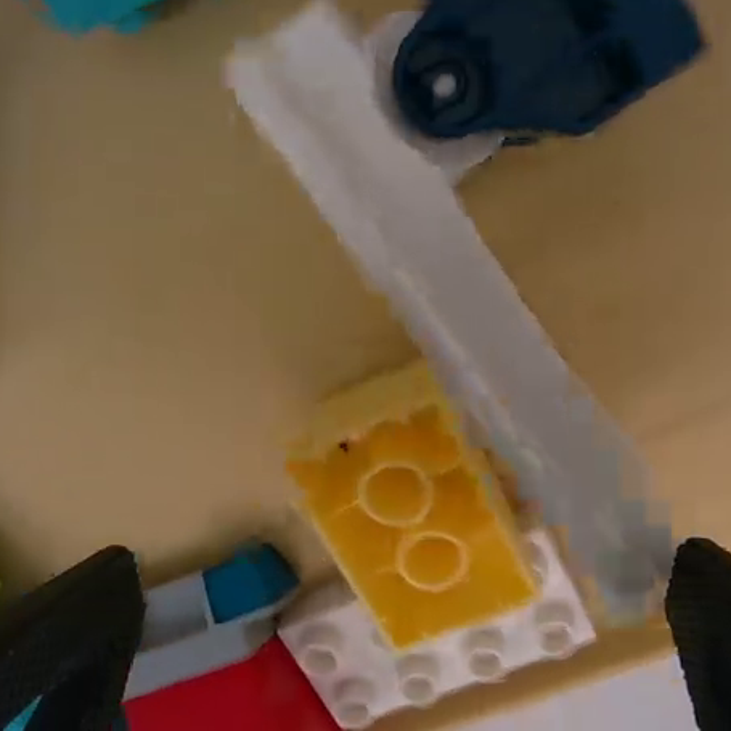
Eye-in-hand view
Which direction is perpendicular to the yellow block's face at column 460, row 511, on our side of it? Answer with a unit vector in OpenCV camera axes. (-0.09, 0.26, -0.96)
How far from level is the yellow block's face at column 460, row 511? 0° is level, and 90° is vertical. 3 degrees
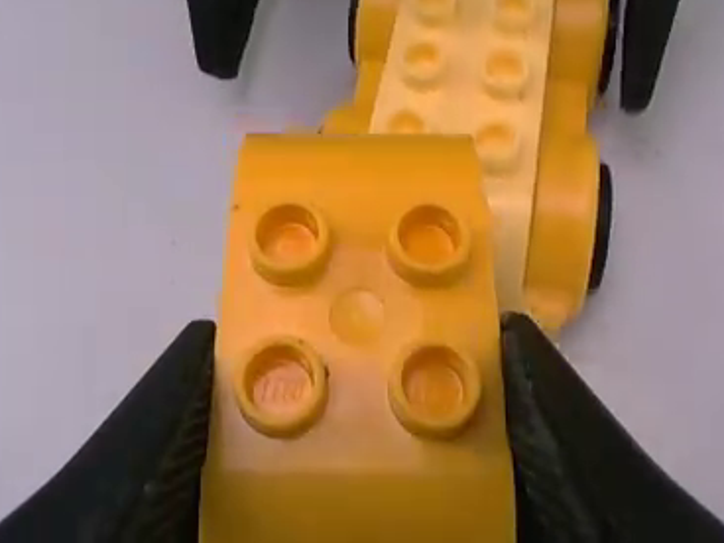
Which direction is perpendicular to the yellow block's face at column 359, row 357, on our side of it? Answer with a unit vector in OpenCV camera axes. (-0.04, -0.32, -0.95)
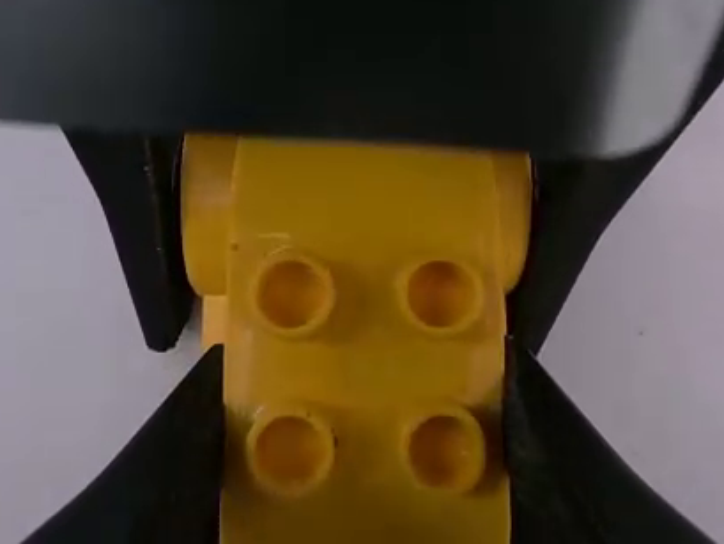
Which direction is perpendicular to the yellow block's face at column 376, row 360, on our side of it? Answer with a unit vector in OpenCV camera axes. (0.05, -0.03, -1.00)
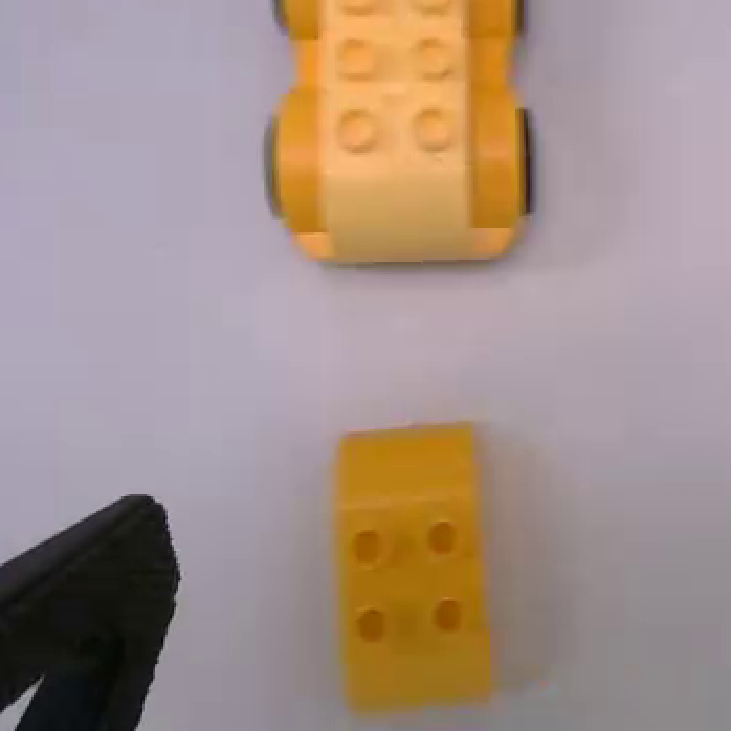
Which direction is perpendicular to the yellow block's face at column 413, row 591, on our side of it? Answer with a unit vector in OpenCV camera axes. (-0.07, 0.05, -1.00)
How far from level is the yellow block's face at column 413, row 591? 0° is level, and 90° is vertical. 6 degrees
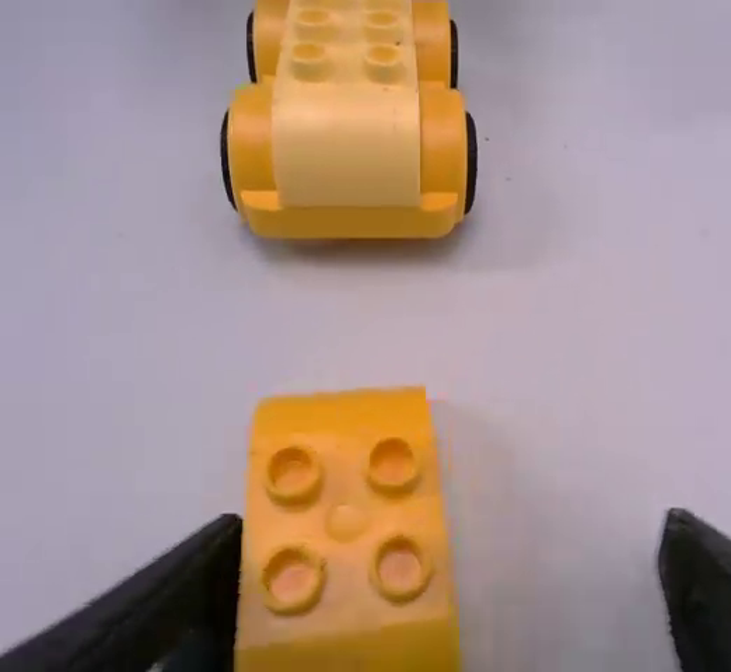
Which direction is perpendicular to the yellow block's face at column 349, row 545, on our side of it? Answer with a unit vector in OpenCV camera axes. (-0.04, -0.54, -0.84)
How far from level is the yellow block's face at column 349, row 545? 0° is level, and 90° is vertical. 1 degree
